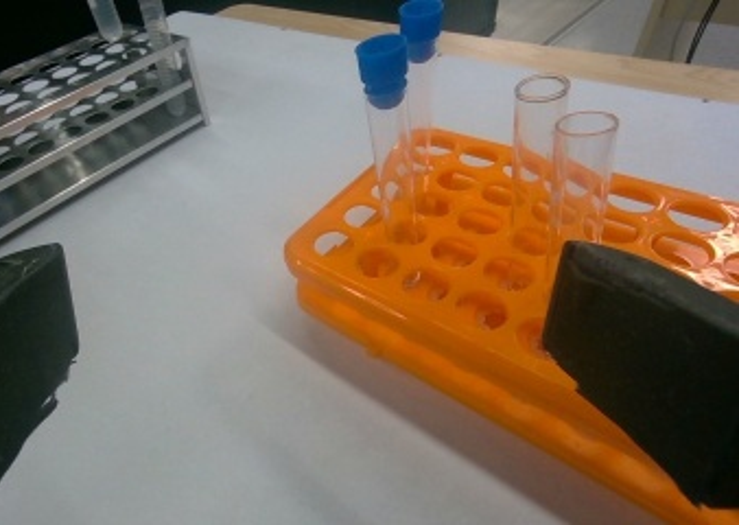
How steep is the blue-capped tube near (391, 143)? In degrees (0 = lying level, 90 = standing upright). 82°
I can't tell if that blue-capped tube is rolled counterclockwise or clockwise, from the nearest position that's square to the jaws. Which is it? Counterclockwise
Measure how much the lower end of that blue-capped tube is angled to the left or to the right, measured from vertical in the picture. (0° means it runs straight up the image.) 7° to the right
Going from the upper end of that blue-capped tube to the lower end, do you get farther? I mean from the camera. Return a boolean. True
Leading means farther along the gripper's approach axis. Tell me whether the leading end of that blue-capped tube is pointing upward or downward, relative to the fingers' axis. Downward
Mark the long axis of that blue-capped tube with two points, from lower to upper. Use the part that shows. (403, 243) and (377, 36)
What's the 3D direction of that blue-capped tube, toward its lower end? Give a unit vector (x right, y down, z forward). (0.13, 0.65, 0.74)
